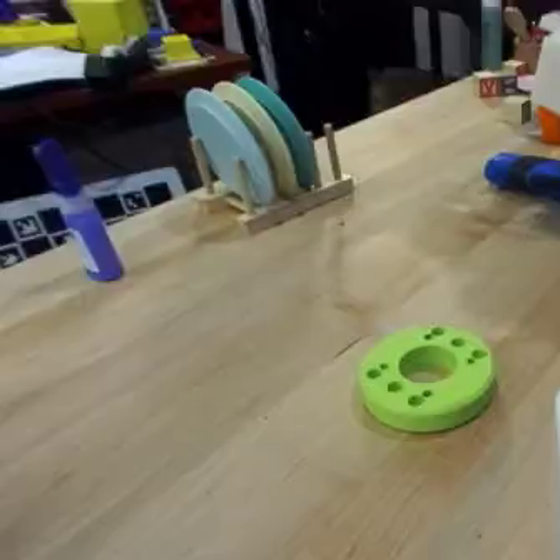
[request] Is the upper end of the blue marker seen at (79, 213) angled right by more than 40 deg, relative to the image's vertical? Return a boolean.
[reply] false
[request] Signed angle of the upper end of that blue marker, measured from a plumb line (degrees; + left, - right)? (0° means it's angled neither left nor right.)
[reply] 1
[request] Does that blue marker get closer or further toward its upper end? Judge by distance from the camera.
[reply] closer
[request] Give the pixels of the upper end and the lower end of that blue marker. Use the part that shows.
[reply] (45, 140) and (111, 280)
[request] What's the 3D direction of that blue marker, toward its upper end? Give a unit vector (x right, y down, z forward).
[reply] x=-0.23, y=-0.86, z=-0.46
